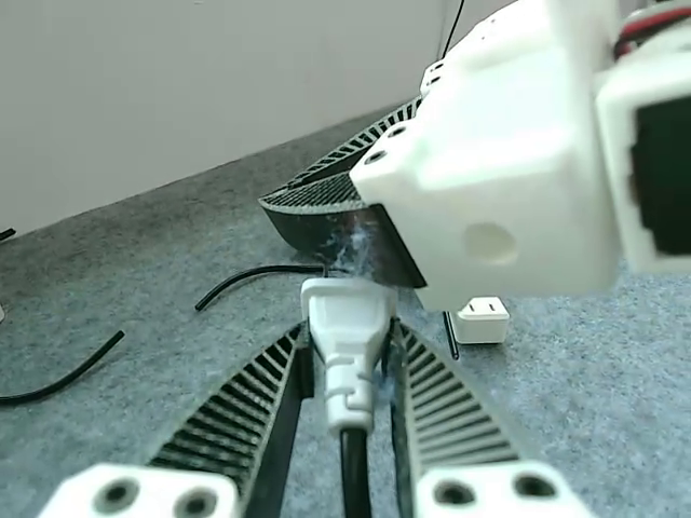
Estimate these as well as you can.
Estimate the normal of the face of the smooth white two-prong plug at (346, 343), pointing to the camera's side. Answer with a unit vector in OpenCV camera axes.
(-0.06, -0.62, -0.78)
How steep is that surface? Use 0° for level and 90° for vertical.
18 deg
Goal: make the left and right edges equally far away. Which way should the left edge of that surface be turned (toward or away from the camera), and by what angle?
Turn it toward the camera by 4 deg
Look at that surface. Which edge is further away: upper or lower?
The upper edge
